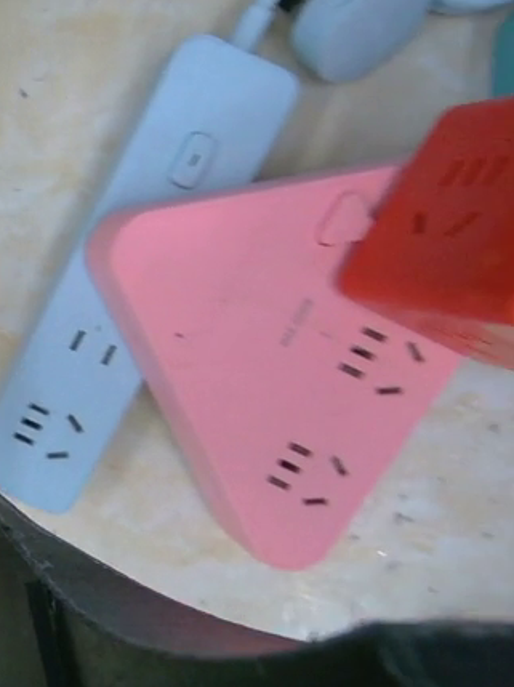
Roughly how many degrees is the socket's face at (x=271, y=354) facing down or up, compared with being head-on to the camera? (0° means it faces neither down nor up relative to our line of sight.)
Down by 13°.
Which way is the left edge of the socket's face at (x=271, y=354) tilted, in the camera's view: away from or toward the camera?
Toward the camera.
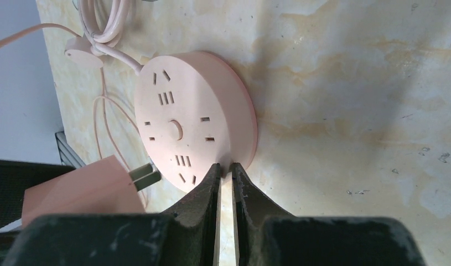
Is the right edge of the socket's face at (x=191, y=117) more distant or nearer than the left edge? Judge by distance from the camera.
Nearer.
